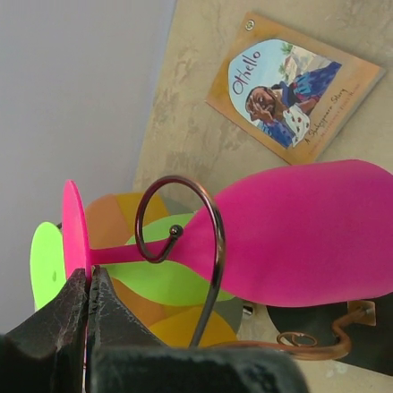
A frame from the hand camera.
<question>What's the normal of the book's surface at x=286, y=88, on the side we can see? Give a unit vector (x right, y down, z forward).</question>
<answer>x=-0.70, y=0.04, z=-0.72</answer>
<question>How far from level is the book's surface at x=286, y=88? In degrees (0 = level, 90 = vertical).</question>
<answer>1°</answer>
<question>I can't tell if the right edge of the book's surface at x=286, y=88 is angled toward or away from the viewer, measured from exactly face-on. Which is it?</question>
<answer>toward</answer>
